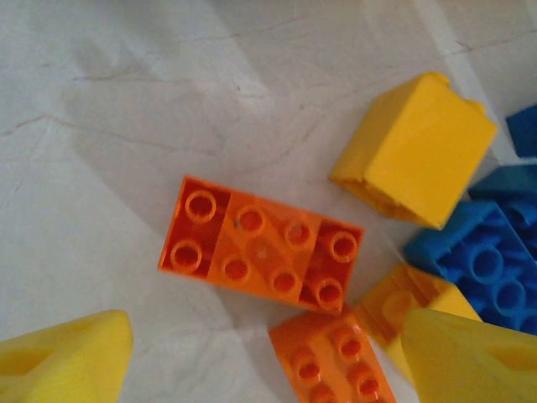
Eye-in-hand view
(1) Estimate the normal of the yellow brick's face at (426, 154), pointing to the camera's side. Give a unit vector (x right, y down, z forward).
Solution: x=0.16, y=0.06, z=-0.99
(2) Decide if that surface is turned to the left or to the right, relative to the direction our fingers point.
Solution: Right
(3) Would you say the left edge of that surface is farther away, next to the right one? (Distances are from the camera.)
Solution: No
